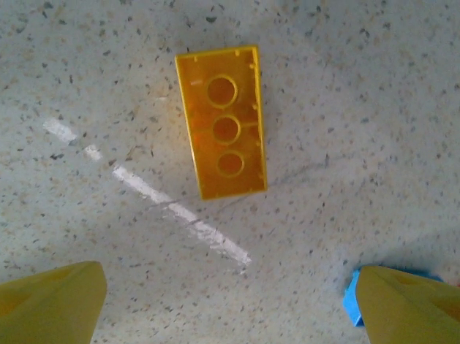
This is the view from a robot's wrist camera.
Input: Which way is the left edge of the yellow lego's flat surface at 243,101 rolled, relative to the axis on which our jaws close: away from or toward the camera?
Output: Toward.
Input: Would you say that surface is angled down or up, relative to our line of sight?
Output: Down.
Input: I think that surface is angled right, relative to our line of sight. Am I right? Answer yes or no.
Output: Yes.
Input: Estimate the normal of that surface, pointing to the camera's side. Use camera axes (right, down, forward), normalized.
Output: x=0.19, y=0.42, z=-0.89
